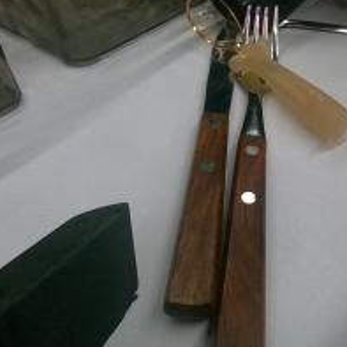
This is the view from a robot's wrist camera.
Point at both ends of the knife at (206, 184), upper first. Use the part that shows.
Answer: (225, 49) and (188, 320)
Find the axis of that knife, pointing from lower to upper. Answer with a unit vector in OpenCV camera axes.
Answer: x=0.15, y=-0.70, z=0.70
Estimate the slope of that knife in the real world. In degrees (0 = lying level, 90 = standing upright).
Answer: 4 deg.
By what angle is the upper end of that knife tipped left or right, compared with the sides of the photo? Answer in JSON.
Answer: {"direction": "right", "degrees": 8}
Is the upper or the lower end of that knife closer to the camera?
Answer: Lower.
